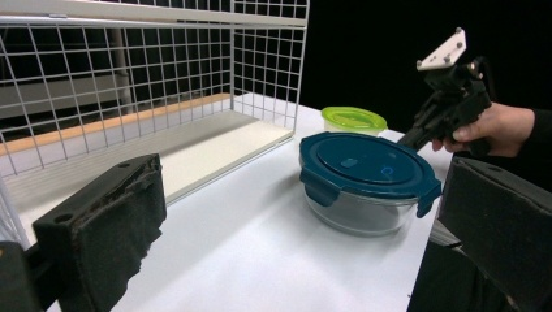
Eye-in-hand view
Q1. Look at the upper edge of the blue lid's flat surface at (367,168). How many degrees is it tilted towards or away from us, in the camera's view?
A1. 61 deg away.

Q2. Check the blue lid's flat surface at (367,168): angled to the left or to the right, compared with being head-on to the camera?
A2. Right.

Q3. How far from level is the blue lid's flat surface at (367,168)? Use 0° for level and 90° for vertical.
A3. 1 deg.

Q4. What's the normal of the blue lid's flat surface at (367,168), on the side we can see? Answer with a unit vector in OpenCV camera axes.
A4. [0.09, -0.87, -0.48]

